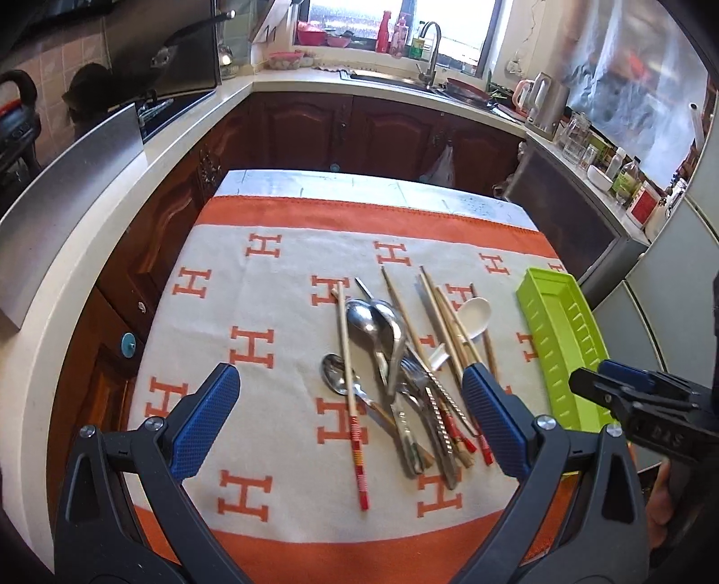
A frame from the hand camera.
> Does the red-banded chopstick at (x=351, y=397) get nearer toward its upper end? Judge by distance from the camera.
No.
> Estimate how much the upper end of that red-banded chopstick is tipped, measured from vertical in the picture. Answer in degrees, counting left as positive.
6
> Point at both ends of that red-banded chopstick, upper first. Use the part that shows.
(x=339, y=281) and (x=364, y=510)
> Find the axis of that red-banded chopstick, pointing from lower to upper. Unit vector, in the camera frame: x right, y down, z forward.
[-0.12, -0.83, 0.55]
